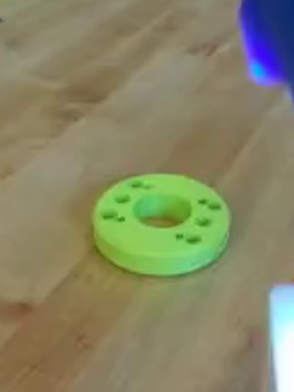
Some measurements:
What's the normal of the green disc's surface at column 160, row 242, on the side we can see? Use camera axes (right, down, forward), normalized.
(0.01, -0.81, -0.59)

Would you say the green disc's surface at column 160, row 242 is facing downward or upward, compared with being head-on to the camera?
up

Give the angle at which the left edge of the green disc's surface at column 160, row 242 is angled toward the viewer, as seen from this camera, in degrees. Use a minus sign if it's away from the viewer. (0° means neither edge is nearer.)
2

